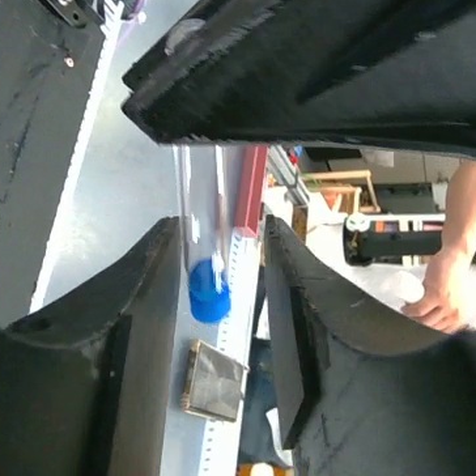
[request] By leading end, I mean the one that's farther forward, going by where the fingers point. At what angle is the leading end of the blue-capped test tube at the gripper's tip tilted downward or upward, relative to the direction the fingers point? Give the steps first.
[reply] Ends: upper (197, 144); lower (210, 323)
Axis, lower to upper (right, down, forward): [-0.02, -0.76, -0.65]
Fingers: [-0.01, -0.85, 0.53]
Result: up by 72°
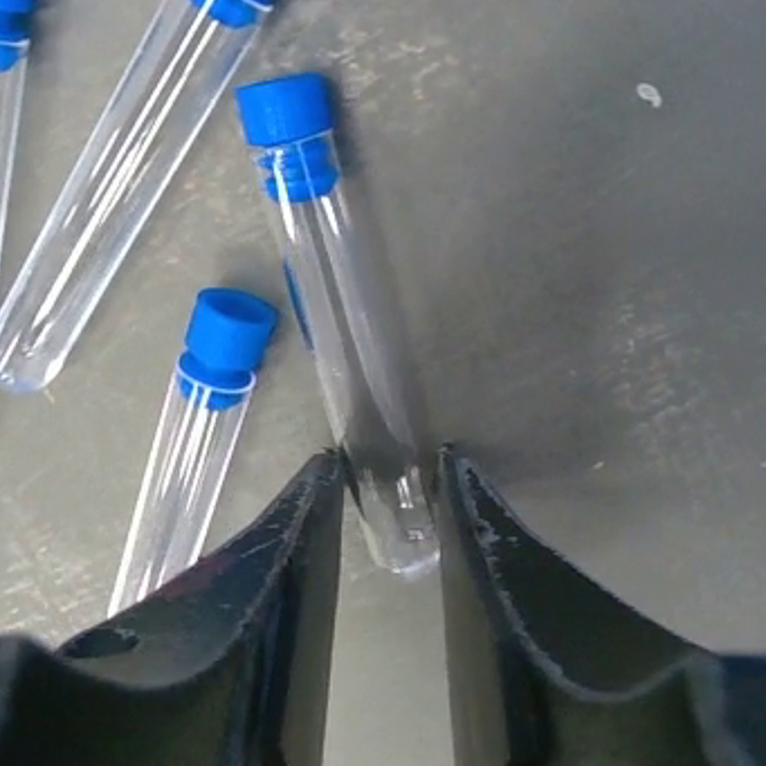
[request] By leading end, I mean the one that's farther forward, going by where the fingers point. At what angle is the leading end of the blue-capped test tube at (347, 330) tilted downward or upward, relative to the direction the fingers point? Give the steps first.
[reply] Ends: upper (277, 78); lower (416, 576)
Axis, lower to upper (right, down, forward): [-0.24, -0.88, -0.41]
Fingers: [0.02, -0.79, 0.61]
Result: up by 63°
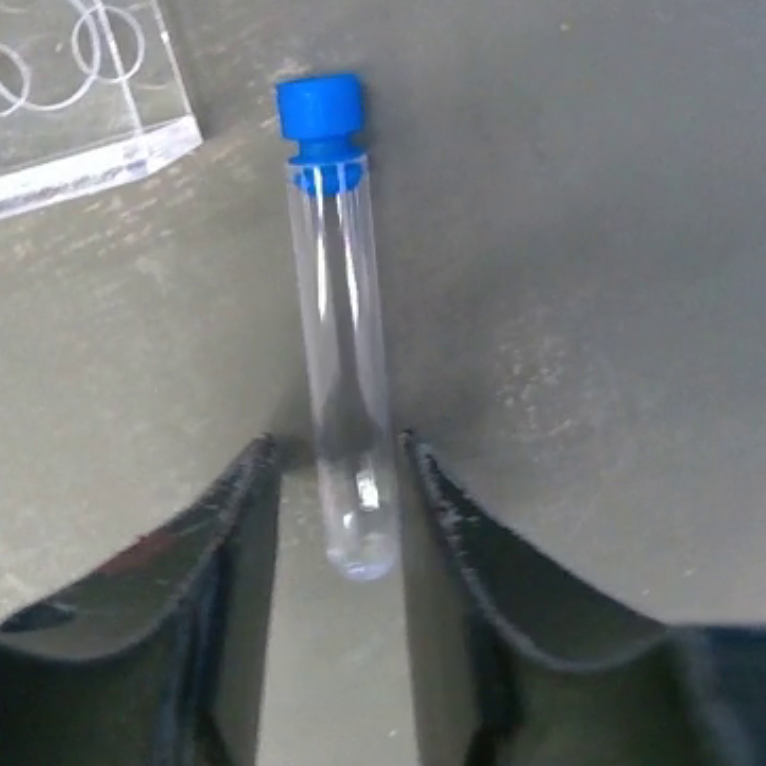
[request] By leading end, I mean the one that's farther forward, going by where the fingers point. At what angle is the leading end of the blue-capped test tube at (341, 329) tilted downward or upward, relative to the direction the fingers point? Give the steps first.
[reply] Ends: upper (320, 76); lower (363, 579)
Axis, lower to upper (right, down, forward): [-0.06, -0.91, -0.41]
Fingers: [-0.02, -0.80, 0.60]
Result: up by 61°
